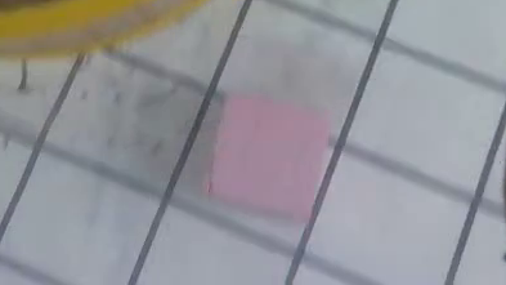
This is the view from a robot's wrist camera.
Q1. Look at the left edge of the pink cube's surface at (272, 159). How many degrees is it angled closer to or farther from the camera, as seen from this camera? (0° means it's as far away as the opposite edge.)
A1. farther by 1 degree

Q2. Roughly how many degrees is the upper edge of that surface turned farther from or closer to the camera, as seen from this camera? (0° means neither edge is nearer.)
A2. farther by 5 degrees

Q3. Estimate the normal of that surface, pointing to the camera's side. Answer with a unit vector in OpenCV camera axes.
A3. [-0.04, -0.10, -0.99]

